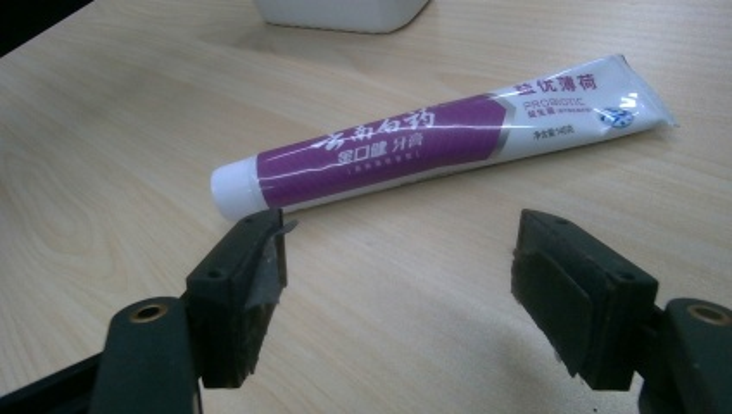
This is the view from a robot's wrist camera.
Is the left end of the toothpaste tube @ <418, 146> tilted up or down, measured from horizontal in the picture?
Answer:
Down.
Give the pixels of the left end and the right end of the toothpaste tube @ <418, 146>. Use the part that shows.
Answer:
<214, 198> and <668, 82>
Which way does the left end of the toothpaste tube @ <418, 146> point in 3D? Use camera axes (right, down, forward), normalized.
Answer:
[-0.97, 0.24, 0.05]
